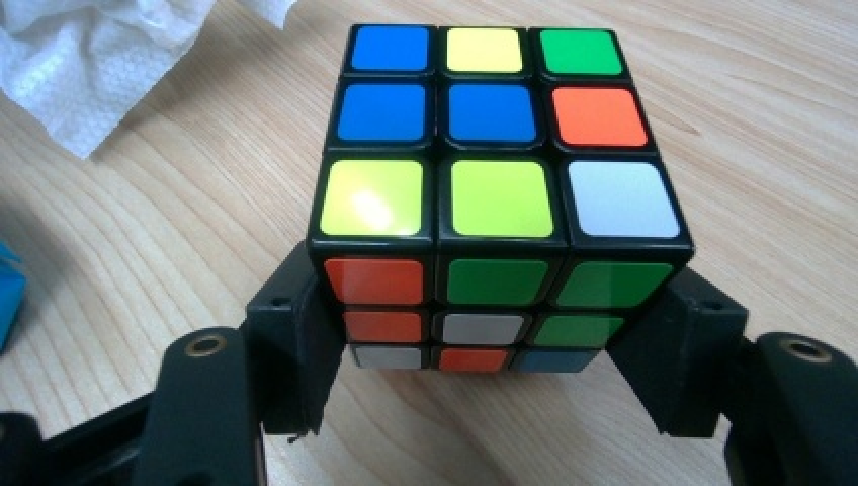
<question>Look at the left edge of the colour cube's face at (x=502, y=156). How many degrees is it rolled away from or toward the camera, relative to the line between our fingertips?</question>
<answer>0°</answer>
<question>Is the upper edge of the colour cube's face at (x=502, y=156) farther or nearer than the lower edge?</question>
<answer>Farther</answer>
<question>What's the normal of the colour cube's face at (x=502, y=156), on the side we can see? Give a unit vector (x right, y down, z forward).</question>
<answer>[0.01, -0.53, -0.85]</answer>
